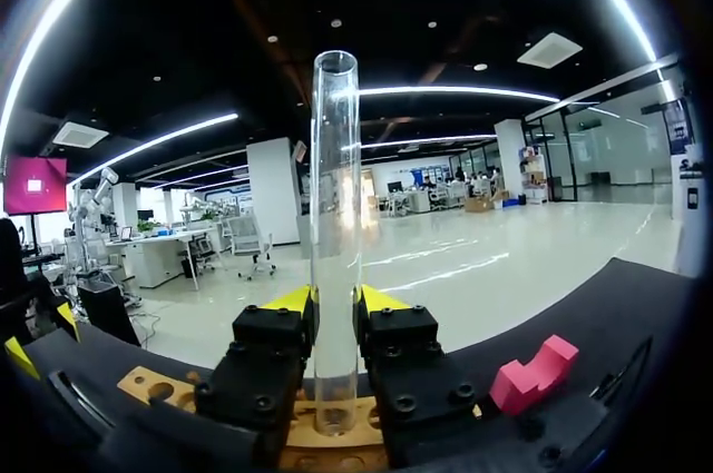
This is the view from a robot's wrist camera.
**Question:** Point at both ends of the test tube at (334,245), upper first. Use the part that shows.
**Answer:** (337,51) and (335,435)

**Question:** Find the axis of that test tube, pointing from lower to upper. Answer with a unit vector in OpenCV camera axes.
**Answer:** (0.00, -1.00, -0.05)

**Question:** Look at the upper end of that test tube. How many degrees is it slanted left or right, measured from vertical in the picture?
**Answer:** 0 deg

